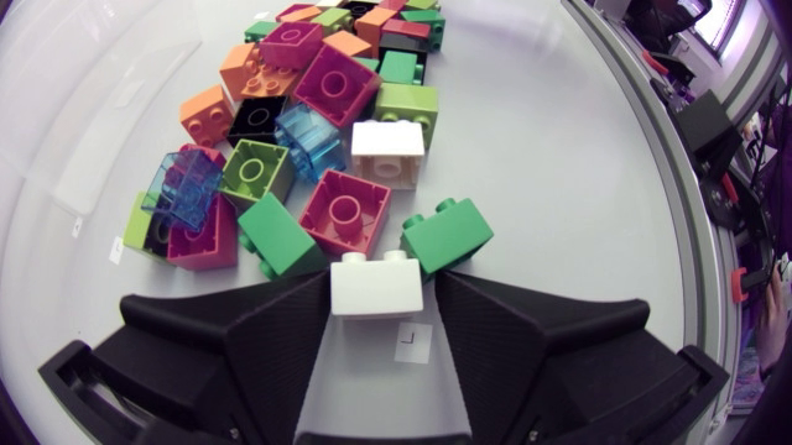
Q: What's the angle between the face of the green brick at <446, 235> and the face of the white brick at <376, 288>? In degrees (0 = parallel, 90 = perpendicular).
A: 2°
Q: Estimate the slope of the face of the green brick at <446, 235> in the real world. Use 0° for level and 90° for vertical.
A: 2°
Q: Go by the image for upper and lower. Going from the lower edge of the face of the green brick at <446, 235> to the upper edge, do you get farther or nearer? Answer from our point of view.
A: farther
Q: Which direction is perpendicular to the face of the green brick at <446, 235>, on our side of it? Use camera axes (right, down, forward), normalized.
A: x=0.05, y=-0.35, z=-0.94
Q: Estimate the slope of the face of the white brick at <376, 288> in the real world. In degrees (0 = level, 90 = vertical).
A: 4°
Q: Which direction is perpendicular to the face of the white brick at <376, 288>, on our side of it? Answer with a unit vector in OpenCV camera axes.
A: x=0.02, y=-0.33, z=-0.95
